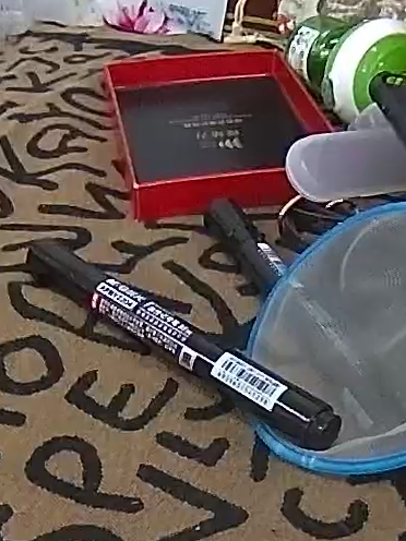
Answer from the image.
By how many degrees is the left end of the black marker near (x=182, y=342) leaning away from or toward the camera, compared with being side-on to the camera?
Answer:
37 deg away from the camera
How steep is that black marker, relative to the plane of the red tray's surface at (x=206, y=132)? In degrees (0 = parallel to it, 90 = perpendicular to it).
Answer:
4 deg
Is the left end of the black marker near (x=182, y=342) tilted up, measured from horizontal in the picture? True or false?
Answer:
true
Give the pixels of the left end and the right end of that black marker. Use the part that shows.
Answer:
(x=29, y=246) and (x=336, y=440)
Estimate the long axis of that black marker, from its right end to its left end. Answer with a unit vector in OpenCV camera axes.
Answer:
x=-0.70, y=-0.39, z=0.60
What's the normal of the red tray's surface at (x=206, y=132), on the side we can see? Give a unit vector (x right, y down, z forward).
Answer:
x=0.01, y=-0.79, z=-0.61
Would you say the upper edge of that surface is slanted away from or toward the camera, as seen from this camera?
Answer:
away from the camera
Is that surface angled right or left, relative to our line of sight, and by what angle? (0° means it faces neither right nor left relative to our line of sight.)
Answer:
3 deg right
